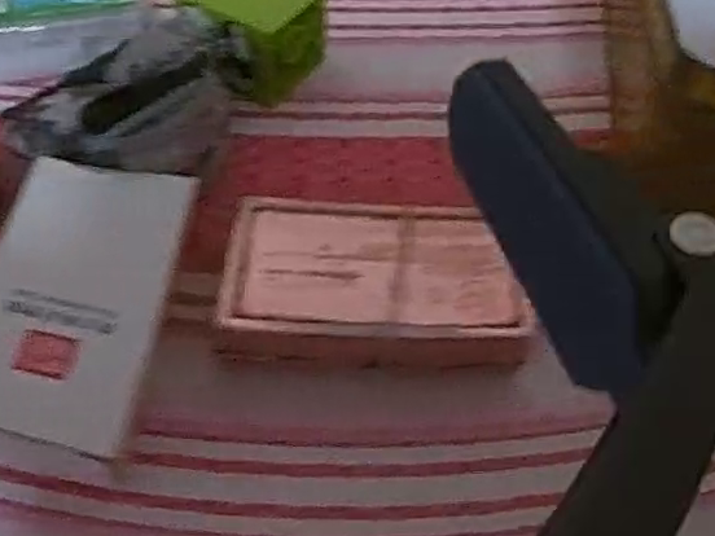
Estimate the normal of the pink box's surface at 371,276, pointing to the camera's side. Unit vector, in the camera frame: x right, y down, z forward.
(0.12, -0.58, -0.80)
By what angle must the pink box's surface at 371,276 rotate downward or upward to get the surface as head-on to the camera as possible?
Turn it 36 degrees down
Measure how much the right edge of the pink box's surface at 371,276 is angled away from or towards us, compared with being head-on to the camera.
9 degrees away
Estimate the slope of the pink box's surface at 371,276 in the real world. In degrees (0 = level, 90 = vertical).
2 degrees
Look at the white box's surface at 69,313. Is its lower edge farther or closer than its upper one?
Closer
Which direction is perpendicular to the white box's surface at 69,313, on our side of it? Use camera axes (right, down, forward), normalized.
(0.15, -0.55, -0.82)
